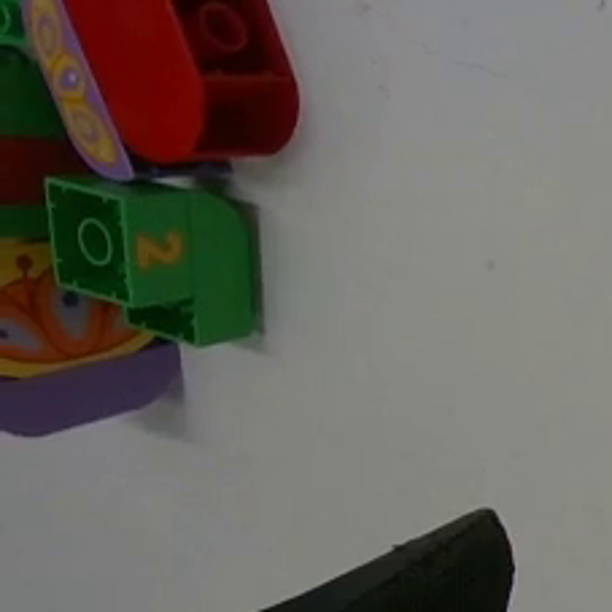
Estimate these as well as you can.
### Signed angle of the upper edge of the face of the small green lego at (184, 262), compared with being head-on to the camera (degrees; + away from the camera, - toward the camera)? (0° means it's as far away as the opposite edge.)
-13

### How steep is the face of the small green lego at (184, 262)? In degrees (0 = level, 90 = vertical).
89 degrees

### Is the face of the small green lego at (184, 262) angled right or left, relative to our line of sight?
right

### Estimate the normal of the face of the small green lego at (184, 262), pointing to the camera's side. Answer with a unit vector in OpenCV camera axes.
(0.66, 0.20, -0.72)

